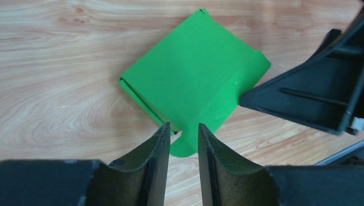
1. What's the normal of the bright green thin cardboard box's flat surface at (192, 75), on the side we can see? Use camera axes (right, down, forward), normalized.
[0.00, -0.36, -0.93]
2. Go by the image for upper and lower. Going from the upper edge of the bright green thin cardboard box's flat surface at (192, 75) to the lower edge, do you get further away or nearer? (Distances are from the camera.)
Nearer
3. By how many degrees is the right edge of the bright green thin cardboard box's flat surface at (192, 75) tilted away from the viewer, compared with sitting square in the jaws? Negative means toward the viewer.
0
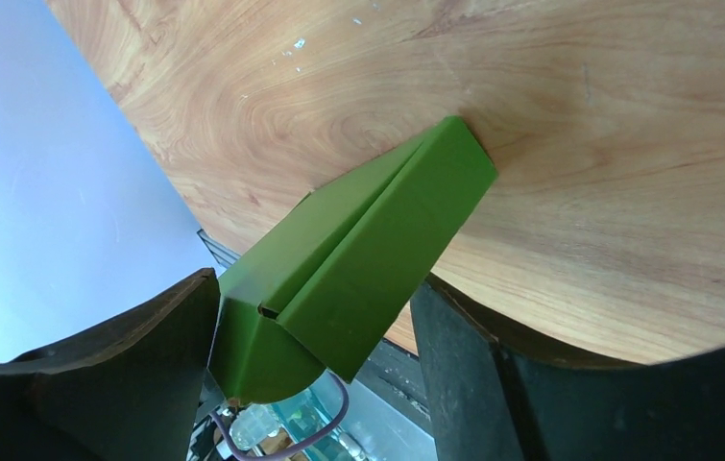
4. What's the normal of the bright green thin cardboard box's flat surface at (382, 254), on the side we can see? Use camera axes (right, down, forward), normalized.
[0.45, -0.08, -0.89]
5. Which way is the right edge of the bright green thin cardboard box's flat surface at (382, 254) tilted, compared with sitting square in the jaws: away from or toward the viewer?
Away
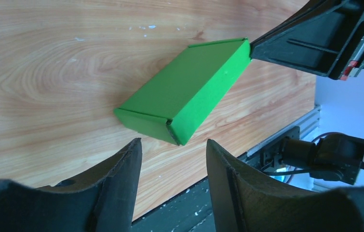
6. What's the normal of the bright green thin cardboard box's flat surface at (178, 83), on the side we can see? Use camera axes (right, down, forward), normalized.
[-0.38, -0.74, -0.56]
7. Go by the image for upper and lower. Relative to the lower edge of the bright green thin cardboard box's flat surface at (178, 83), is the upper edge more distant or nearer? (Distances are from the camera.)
More distant
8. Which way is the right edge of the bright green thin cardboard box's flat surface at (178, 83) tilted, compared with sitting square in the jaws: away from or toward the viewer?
Toward
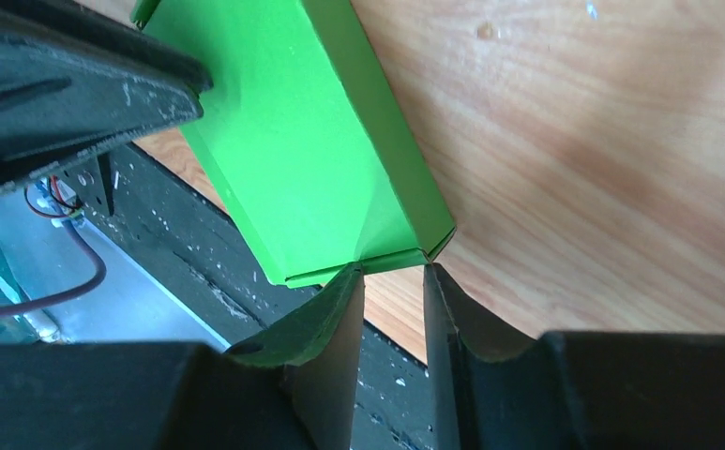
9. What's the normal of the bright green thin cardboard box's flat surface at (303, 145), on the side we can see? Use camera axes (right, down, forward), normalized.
[-0.57, 0.45, -0.69]
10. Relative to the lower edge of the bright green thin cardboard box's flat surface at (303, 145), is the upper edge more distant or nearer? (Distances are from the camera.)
Nearer
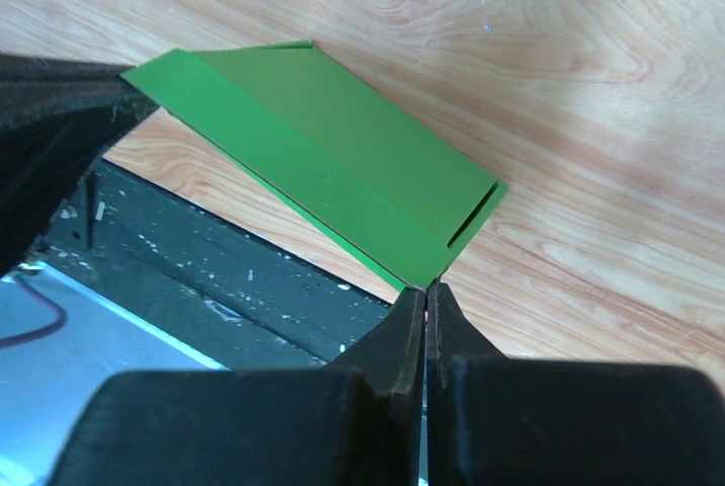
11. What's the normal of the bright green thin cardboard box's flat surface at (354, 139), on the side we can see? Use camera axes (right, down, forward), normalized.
[0.40, -0.69, -0.60]
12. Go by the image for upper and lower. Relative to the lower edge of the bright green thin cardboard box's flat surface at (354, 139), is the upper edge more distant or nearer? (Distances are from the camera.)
More distant
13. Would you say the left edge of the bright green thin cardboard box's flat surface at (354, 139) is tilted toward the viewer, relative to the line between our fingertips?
Yes
